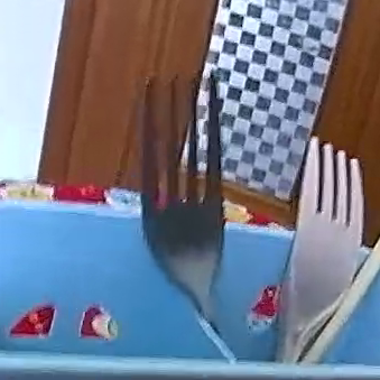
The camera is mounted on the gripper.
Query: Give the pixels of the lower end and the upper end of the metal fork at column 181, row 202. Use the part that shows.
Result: column 198, row 327 and column 158, row 79
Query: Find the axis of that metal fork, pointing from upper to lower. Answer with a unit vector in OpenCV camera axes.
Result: x=0.12, y=0.96, z=0.27
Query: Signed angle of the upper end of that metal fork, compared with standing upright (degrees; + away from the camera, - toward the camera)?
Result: 1
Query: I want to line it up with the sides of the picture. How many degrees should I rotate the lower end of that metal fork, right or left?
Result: Turn it 9° left
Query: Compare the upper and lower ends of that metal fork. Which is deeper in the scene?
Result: Lower
